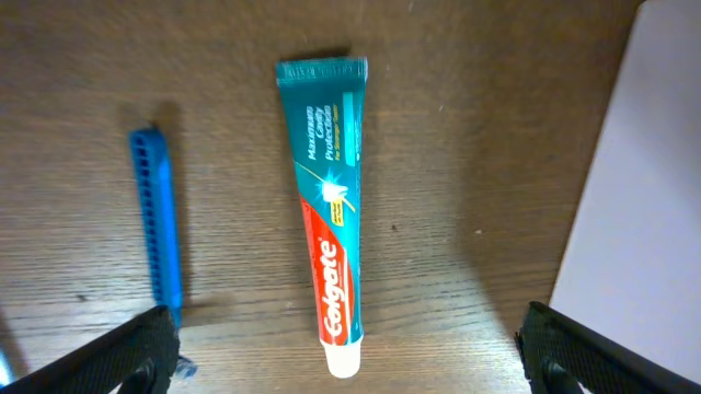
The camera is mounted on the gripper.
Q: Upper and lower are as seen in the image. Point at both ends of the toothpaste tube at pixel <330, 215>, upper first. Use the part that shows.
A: <315, 59> and <347, 377>
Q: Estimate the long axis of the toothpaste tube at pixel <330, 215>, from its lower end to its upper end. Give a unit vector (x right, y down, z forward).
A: [-0.08, -0.96, -0.26]
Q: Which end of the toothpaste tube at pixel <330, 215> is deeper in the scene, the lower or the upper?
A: lower
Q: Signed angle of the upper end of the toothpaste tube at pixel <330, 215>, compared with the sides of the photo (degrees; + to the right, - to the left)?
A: -6
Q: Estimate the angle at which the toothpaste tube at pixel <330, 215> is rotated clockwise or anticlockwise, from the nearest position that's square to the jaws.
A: anticlockwise by 5 deg
